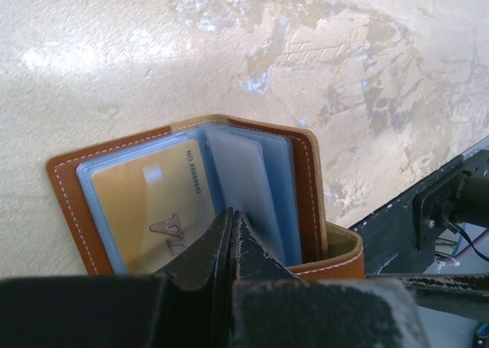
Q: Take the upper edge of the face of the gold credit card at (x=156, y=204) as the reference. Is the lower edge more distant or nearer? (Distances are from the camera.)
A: More distant
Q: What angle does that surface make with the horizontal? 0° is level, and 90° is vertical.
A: 2 deg
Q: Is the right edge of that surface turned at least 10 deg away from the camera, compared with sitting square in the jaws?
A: Yes
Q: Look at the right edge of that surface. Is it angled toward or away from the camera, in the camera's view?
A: Away from the camera
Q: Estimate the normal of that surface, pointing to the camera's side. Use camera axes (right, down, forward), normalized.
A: (0.54, 0.21, -0.81)
